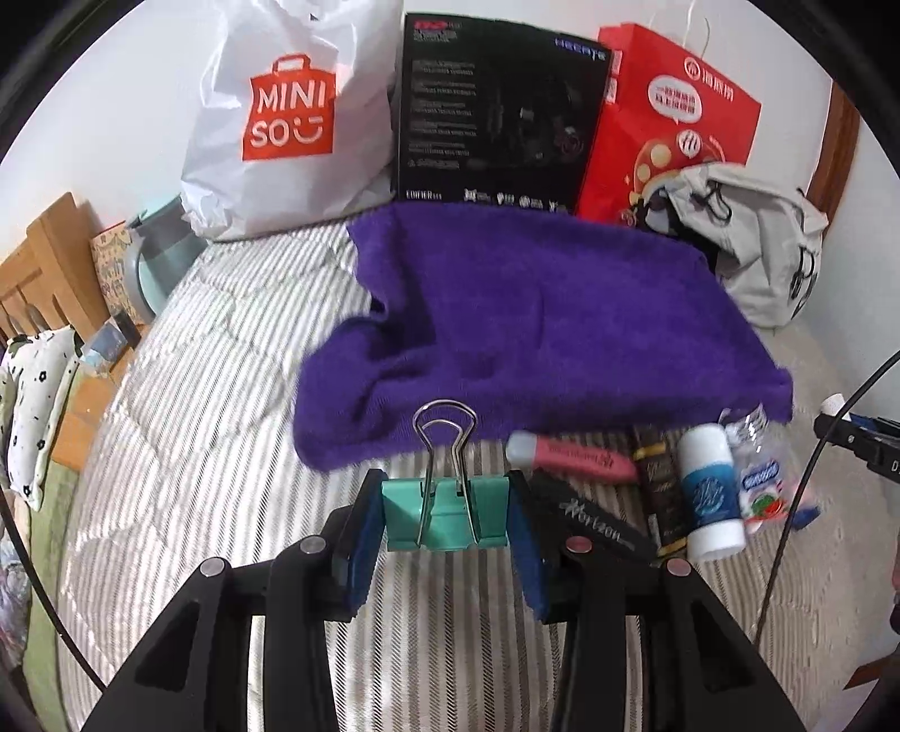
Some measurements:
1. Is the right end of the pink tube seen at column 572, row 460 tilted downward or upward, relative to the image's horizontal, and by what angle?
11 degrees downward
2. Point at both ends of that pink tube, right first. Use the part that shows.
column 638, row 472 and column 505, row 446
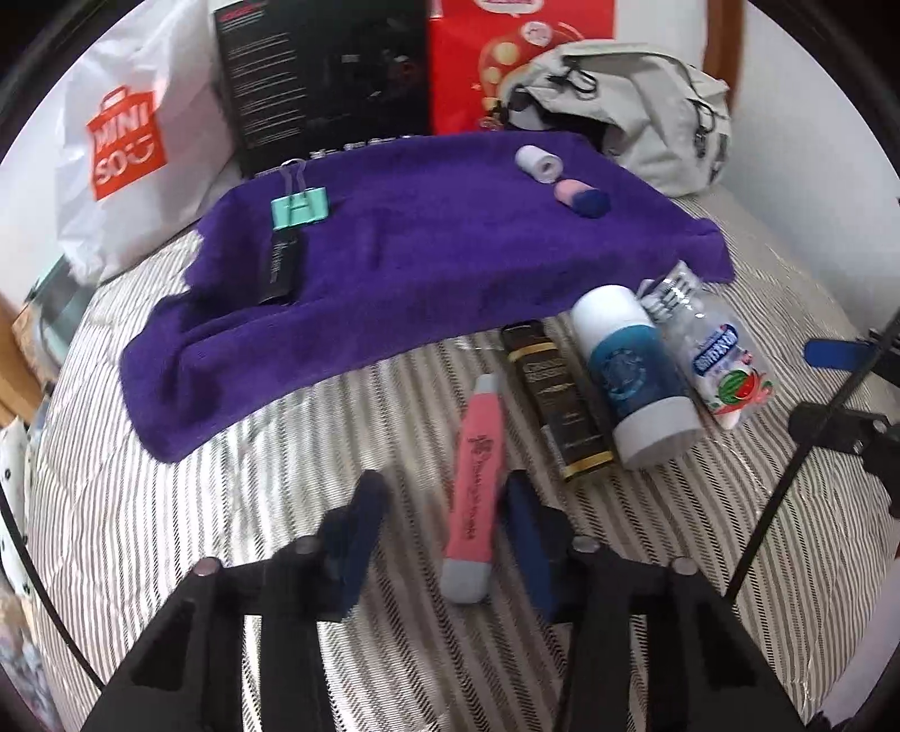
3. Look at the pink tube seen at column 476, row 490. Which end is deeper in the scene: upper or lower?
the upper end
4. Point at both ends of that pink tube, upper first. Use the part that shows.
column 490, row 375 and column 459, row 604
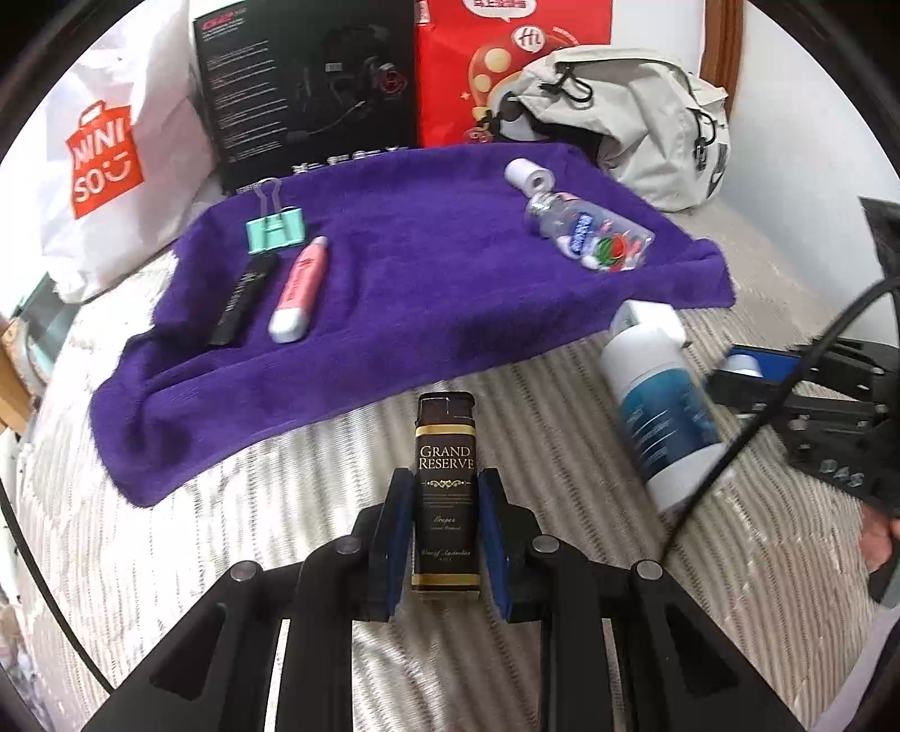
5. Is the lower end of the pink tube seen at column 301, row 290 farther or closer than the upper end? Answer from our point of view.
closer
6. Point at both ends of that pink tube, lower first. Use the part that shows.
column 282, row 344 and column 323, row 236
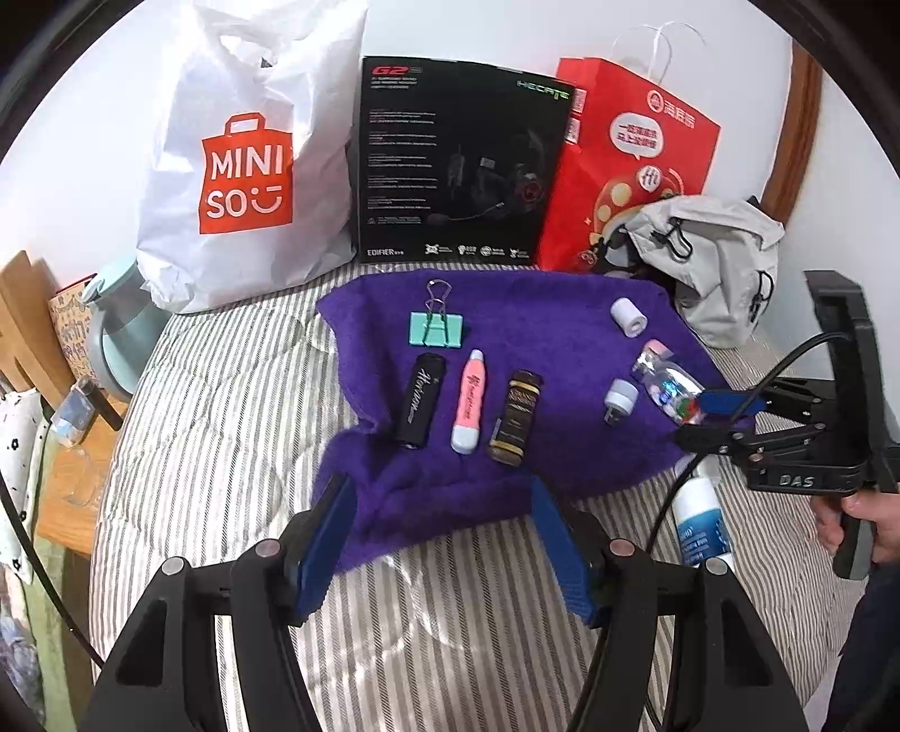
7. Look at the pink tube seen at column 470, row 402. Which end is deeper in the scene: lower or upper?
the upper end
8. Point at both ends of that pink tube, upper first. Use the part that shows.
column 476, row 349 and column 464, row 454
